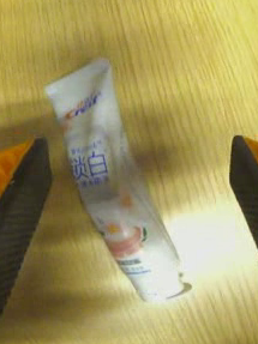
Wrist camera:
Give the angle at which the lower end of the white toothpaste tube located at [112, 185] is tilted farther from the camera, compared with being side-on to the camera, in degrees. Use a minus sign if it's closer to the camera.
-3

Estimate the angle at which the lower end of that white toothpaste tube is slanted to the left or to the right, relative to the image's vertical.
23° right.

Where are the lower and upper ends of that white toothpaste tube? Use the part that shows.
[168, 298] and [66, 65]

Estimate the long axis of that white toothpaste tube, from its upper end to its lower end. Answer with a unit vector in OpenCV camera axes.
(0.34, 0.94, -0.07)

